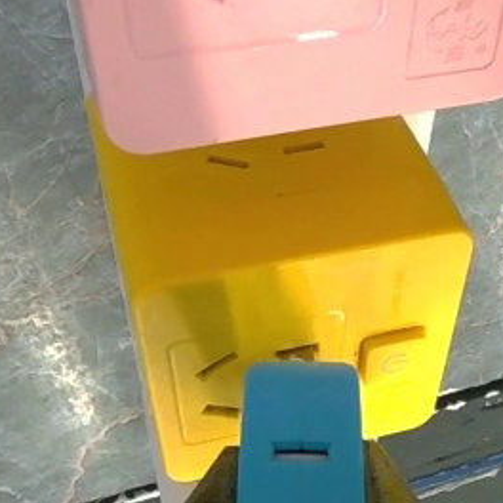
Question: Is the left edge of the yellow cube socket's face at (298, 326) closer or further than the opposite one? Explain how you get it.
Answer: Normal (right, down, forward): [0.23, 0.64, -0.74]
Result: Closer

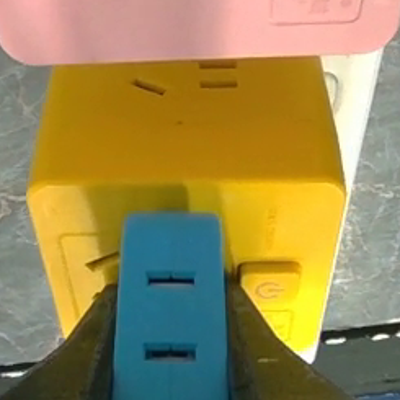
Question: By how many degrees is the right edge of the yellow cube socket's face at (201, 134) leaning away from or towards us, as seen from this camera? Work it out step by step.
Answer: Normal (right, down, forward): [0.02, -0.56, -0.83]
Result: 1° away

